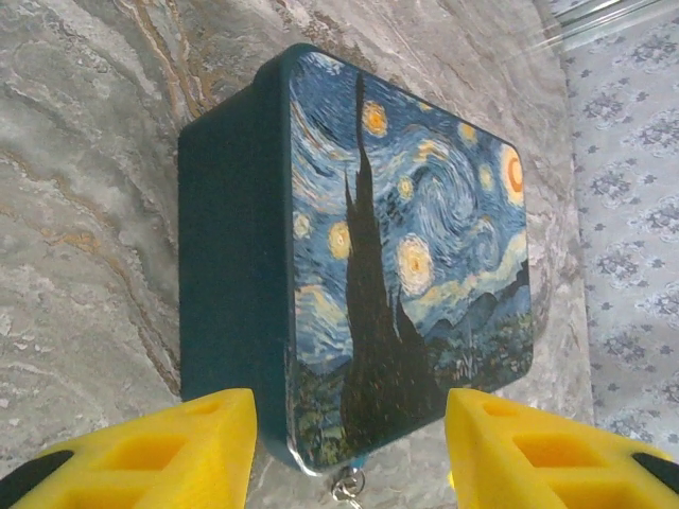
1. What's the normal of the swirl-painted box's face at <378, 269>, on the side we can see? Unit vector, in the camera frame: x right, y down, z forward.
x=0.70, y=-0.06, z=-0.71
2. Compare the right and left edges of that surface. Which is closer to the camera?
left
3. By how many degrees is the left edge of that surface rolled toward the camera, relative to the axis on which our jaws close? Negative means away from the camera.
45
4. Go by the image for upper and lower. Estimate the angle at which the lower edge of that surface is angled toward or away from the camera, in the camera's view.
toward by 3 degrees
